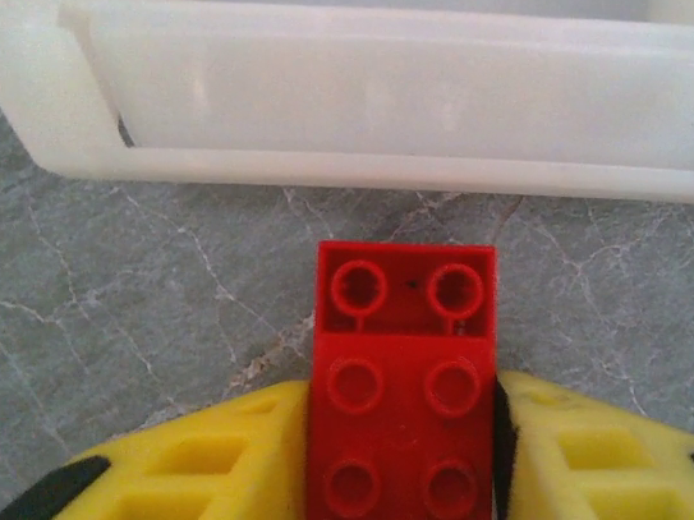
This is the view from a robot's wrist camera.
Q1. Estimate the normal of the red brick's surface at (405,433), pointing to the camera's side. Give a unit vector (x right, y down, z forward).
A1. (-0.09, 0.01, -1.00)

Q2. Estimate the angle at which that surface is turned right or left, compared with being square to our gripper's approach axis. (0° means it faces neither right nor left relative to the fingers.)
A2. right by 2 deg

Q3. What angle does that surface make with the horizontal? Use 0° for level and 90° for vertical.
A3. 1 deg

